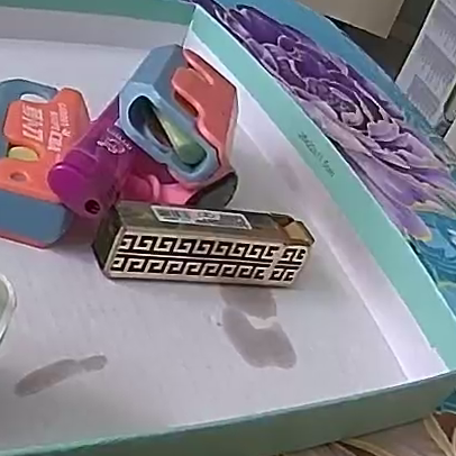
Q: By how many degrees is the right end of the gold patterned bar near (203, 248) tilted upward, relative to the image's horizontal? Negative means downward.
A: -5
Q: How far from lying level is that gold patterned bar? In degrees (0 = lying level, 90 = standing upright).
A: 1 degree
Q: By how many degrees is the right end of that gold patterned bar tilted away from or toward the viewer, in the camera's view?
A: 35 degrees away from the viewer
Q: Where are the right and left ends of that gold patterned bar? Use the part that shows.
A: (312, 258) and (93, 240)
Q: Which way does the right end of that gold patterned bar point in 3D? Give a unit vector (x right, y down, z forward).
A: [0.81, 0.06, 0.58]
